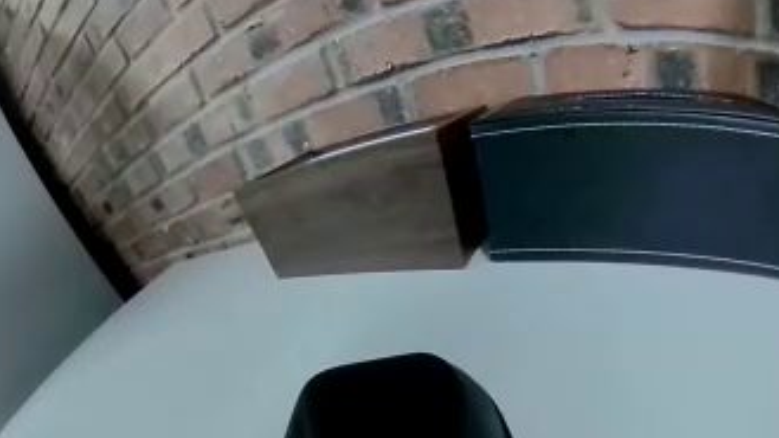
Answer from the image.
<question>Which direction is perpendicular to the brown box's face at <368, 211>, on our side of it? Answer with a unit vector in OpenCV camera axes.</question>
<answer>(-0.42, 0.41, -0.81)</answer>
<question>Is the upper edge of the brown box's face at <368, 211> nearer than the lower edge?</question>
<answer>yes</answer>
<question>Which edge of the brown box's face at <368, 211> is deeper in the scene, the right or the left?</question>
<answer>left</answer>
